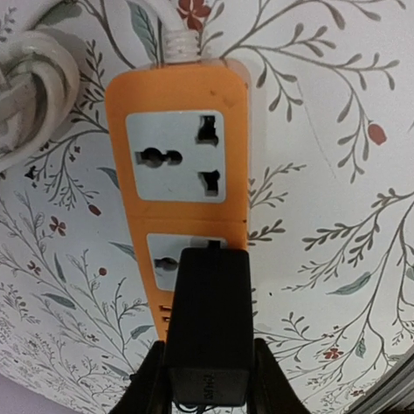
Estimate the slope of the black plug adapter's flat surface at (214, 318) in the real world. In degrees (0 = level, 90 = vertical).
85 degrees
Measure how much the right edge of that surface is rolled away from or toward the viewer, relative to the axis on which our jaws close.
1 degree toward
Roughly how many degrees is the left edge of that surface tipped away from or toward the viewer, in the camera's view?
0 degrees
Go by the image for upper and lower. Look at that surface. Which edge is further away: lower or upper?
upper
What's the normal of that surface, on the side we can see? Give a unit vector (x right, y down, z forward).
[-0.02, -0.80, -0.59]
